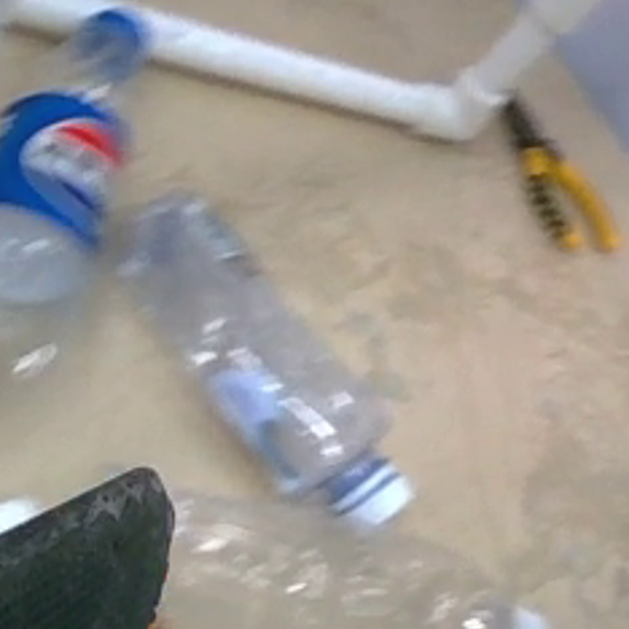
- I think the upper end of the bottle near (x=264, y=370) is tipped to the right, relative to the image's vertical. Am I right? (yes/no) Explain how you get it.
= Ends: upper (x=139, y=210); lower (x=385, y=523)
Result: No.
